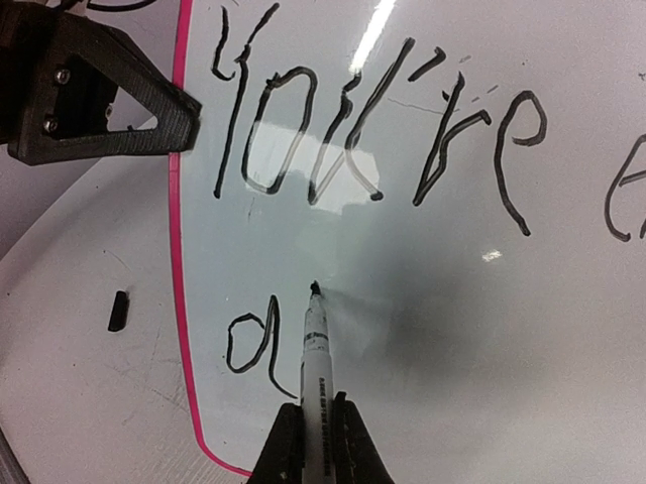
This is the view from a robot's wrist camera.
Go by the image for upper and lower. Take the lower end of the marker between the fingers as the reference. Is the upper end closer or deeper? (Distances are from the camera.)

deeper

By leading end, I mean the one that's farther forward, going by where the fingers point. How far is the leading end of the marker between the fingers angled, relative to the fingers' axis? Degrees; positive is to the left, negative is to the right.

0

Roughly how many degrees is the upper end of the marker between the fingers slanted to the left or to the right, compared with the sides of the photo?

1 deg left

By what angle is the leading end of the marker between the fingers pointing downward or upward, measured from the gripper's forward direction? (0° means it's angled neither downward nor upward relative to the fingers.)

1 deg up

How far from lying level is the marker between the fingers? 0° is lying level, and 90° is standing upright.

27 deg

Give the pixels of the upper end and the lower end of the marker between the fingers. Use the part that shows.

x=315, y=281 and x=317, y=483

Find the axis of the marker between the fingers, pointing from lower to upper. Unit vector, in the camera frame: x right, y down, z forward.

x=-0.03, y=-0.46, z=0.89

